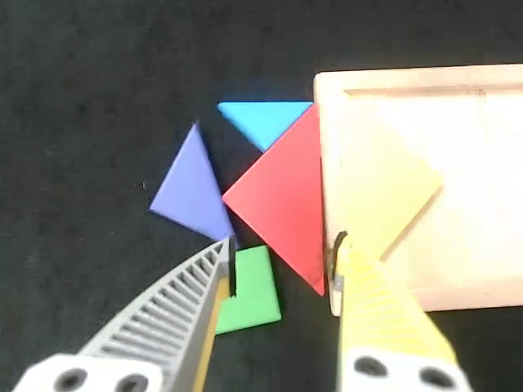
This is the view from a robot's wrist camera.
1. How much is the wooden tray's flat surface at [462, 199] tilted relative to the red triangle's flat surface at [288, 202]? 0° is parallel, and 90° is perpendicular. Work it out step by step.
Normal (right, down, forward): [0.05, -0.08, -1.00]
Other normal: [0.04, -0.11, -0.99]
Result: 1°
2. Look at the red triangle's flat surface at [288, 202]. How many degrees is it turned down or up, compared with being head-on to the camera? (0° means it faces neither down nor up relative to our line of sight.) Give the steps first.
Normal (right, down, forward): [0.04, -0.11, -0.99]
Result: 5° up
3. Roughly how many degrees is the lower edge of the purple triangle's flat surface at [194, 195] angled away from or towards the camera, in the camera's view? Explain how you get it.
Normal (right, down, forward): [0.04, -0.11, -0.99]
Result: 6° towards the camera
